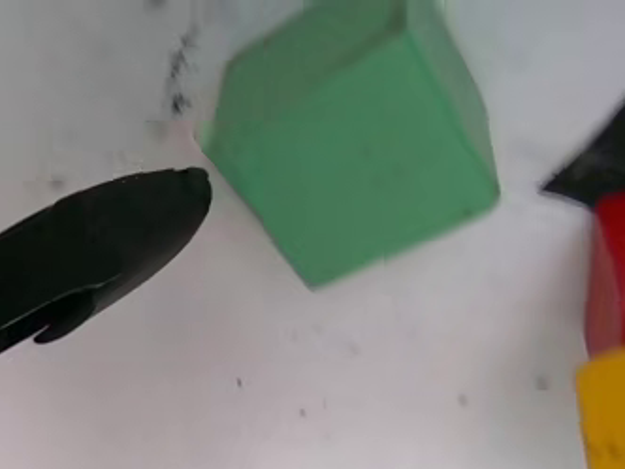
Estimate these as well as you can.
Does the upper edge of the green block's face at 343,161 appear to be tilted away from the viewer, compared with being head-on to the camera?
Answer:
no
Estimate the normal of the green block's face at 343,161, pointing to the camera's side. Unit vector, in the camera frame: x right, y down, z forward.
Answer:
x=-0.04, y=0.59, z=-0.81
